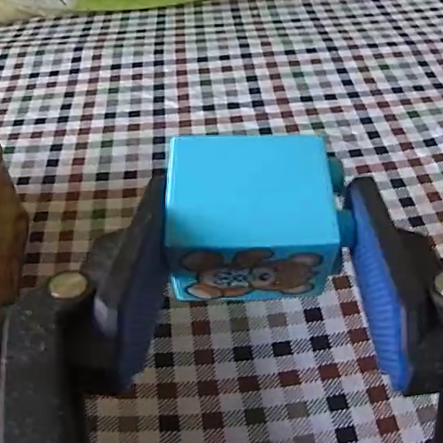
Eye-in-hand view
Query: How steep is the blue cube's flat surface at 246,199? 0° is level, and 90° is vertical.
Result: 13°
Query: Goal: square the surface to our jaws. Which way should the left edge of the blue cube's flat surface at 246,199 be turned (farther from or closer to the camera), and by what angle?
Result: turn it 2° farther from the camera
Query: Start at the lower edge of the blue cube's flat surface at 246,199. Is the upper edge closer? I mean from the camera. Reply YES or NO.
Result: NO
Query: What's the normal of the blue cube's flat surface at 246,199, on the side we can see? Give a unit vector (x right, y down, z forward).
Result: x=-0.02, y=-0.45, z=-0.90
